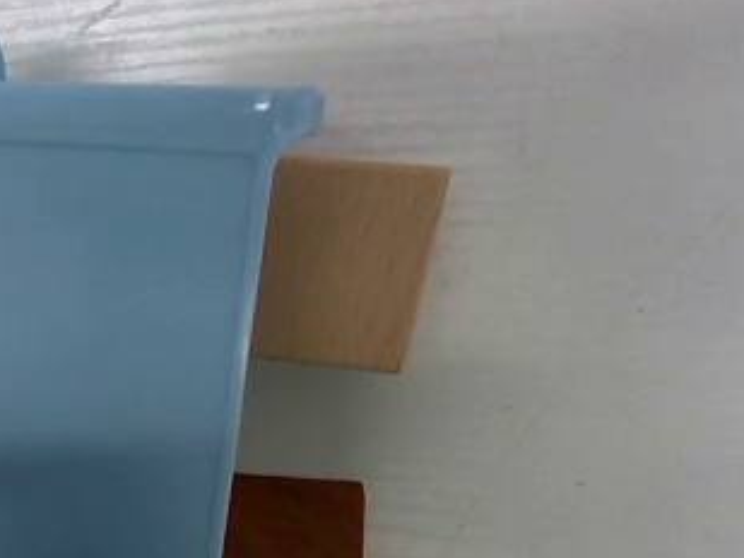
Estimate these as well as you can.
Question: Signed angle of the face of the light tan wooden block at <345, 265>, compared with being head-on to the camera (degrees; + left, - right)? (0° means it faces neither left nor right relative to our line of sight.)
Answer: -1

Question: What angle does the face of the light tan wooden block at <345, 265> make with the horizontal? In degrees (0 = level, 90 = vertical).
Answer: 5 degrees.

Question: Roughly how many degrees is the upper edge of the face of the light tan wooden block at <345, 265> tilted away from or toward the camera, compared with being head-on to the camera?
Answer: 7 degrees toward the camera.

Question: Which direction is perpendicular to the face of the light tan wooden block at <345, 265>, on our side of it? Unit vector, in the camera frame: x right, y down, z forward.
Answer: (0.05, 0.14, -0.99)

